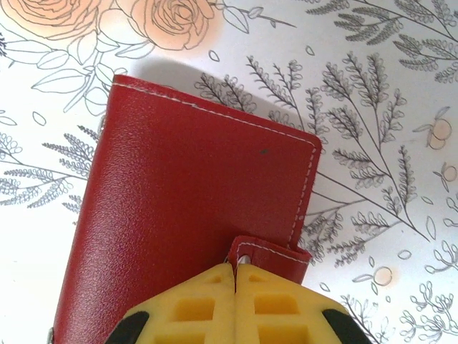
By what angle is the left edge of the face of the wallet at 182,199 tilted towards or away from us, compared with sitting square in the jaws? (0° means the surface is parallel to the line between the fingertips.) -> 8 degrees towards
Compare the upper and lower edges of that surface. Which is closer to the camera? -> Upper
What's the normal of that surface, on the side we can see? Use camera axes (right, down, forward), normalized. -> (0.14, 0.08, -0.99)
